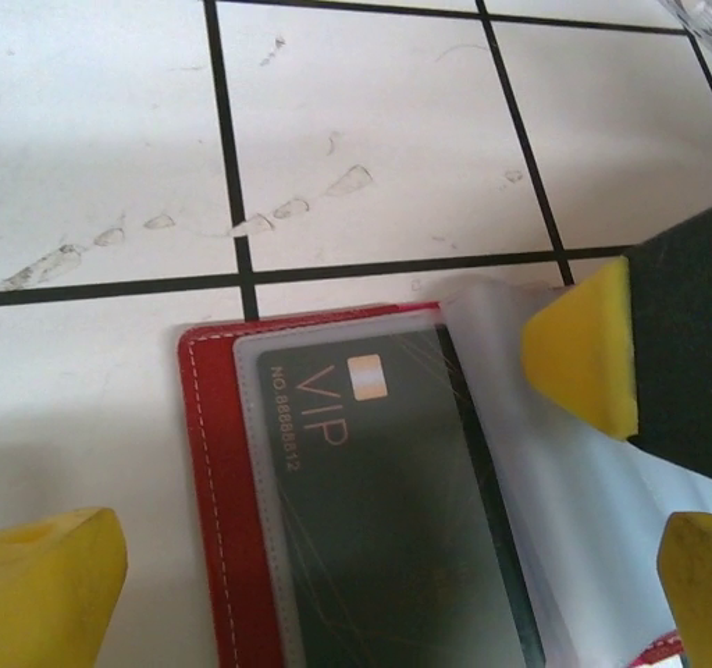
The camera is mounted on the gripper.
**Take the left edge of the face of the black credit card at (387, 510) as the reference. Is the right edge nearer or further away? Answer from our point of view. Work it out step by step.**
Normal (right, down, forward): x=0.20, y=-0.33, z=-0.92
Result: Further away

